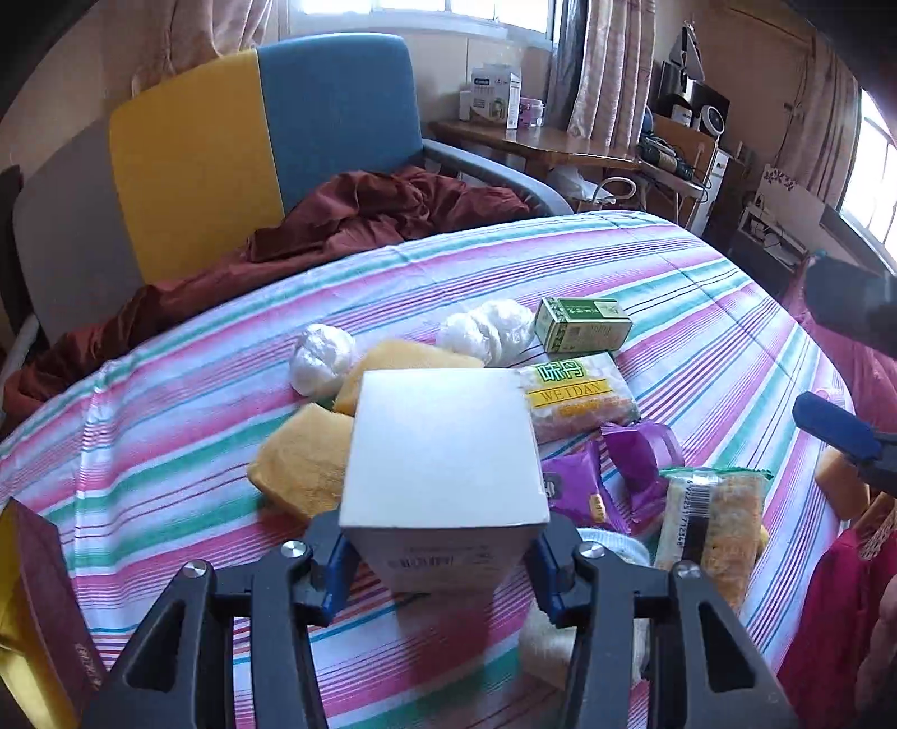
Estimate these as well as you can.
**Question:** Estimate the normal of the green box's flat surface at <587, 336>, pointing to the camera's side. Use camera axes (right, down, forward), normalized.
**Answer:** x=0.15, y=0.68, z=-0.71

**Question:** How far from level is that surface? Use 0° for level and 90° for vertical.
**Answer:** 86°.

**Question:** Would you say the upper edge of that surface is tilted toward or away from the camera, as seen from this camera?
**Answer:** Toward the camera.

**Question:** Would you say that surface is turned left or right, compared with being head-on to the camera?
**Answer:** Right.

